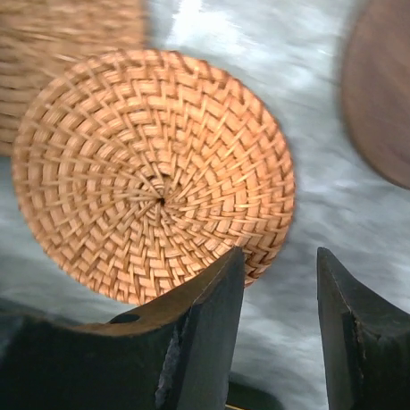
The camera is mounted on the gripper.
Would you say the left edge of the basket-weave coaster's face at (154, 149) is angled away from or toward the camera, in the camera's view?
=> Away
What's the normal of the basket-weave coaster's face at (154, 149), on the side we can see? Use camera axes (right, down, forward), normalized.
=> x=-0.13, y=0.23, z=-0.96
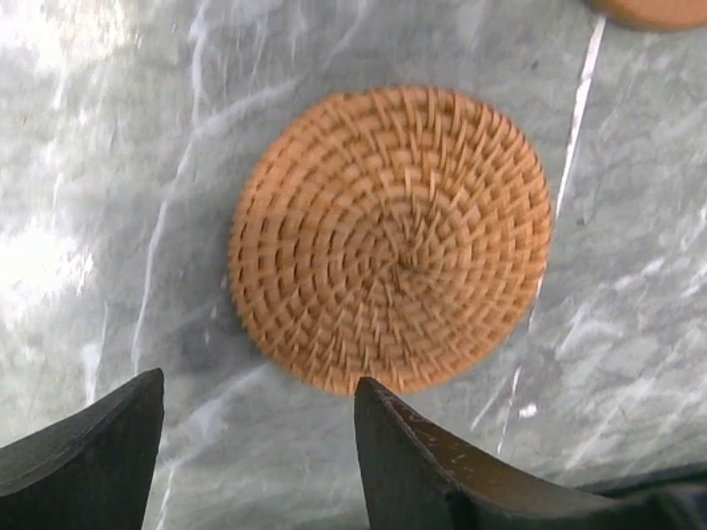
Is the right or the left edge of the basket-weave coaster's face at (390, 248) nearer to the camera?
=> Left
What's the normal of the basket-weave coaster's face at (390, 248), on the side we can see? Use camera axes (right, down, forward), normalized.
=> x=0.26, y=0.33, z=-0.91
